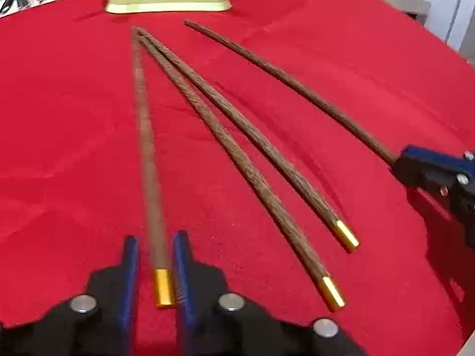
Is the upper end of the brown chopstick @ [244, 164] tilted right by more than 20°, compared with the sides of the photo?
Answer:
no
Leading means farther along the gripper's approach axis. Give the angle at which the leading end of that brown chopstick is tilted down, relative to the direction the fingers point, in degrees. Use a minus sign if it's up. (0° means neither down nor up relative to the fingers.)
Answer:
-33
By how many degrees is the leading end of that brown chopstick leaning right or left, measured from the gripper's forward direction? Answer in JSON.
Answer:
{"direction": "left", "degrees": 23}
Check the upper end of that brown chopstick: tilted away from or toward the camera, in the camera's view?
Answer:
away
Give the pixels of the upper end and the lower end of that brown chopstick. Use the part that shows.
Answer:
[133, 28] and [340, 308]
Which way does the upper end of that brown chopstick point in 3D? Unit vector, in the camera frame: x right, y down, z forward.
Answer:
[-0.50, -0.71, 0.49]
